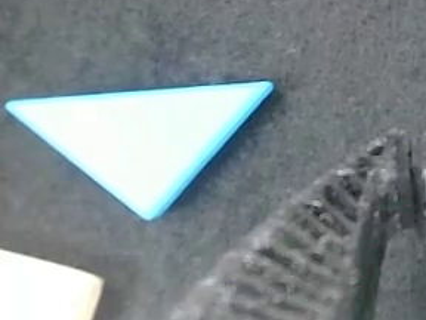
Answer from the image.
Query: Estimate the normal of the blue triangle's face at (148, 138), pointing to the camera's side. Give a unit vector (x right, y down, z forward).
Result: [-0.20, 0.03, -0.98]
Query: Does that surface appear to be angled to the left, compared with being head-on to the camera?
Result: yes
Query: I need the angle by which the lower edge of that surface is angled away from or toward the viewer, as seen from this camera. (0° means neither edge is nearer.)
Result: 0 degrees
